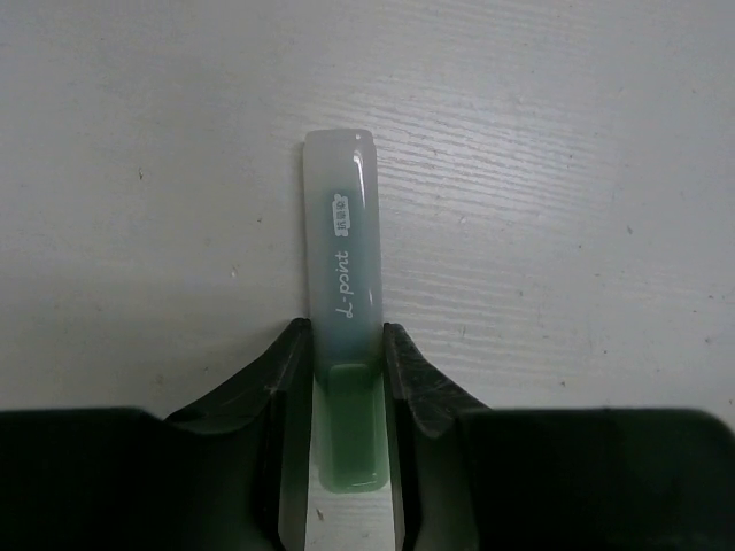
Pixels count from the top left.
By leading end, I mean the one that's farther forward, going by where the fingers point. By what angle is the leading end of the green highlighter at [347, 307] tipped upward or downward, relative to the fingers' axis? 40 degrees upward
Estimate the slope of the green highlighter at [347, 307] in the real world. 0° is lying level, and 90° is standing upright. 3 degrees
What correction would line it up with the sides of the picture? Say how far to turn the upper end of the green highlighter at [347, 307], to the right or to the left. turn it 2 degrees to the right
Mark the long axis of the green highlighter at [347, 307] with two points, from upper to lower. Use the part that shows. [340, 129] and [355, 491]
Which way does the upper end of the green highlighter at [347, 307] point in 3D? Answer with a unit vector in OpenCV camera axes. [-0.04, -1.00, 0.00]
